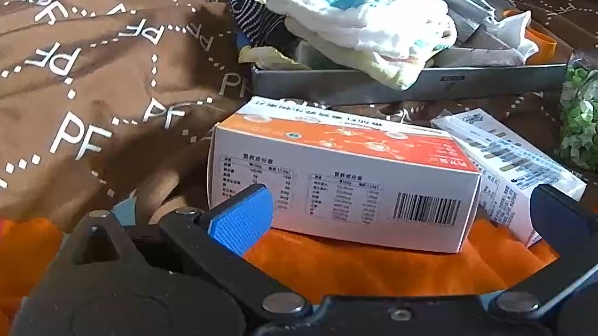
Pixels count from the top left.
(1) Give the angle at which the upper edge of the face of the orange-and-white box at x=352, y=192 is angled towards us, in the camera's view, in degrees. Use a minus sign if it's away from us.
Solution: 17
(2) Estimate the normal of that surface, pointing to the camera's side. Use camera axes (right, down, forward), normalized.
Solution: [-0.09, 0.24, -0.97]
